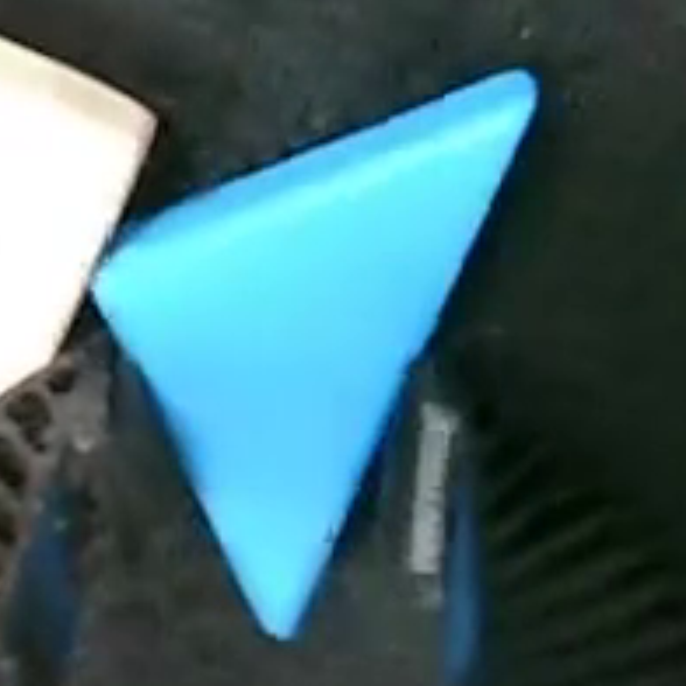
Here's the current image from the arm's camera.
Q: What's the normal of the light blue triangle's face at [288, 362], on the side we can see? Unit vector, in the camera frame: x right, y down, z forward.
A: x=0.03, y=0.46, z=-0.89
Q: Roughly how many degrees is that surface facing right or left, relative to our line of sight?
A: 0 degrees
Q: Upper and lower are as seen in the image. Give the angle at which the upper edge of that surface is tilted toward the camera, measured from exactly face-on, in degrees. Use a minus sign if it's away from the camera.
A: 28
